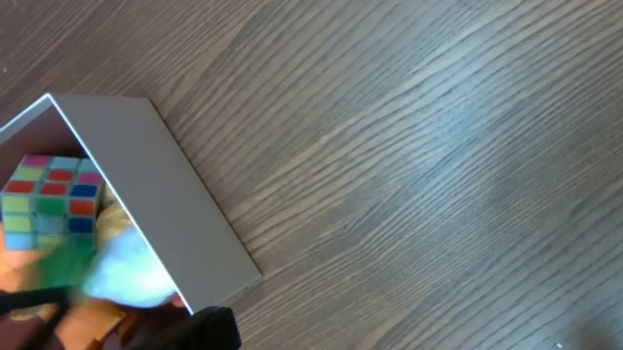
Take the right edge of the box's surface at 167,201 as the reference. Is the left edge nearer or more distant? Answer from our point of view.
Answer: nearer
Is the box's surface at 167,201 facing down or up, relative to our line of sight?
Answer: up
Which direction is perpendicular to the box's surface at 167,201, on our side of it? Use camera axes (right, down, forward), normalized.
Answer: [0.76, -0.53, -0.38]
